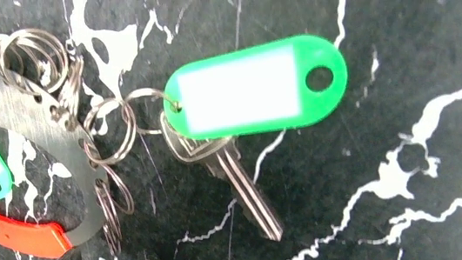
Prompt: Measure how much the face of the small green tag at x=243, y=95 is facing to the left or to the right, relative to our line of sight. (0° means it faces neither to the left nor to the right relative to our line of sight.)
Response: 16° left.

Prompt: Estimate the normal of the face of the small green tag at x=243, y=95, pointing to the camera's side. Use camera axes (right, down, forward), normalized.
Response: (-0.30, 0.18, -0.94)

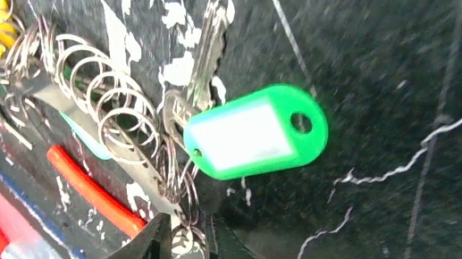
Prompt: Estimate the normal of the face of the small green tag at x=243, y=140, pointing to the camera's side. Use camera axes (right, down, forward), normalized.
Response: (-0.57, 0.45, -0.69)

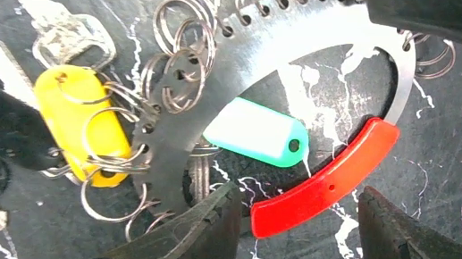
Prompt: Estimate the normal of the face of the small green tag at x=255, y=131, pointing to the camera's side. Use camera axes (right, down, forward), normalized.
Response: (0.18, 0.05, -0.98)

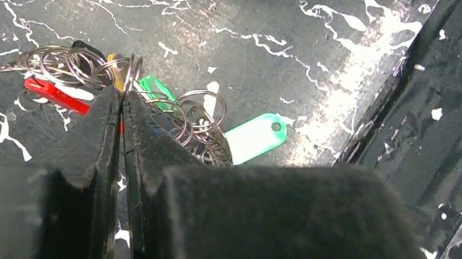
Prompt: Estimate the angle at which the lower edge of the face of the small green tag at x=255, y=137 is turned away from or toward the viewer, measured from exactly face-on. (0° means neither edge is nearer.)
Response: 4° toward.

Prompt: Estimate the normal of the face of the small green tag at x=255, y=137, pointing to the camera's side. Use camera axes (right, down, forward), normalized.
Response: (0.03, -0.10, -1.00)

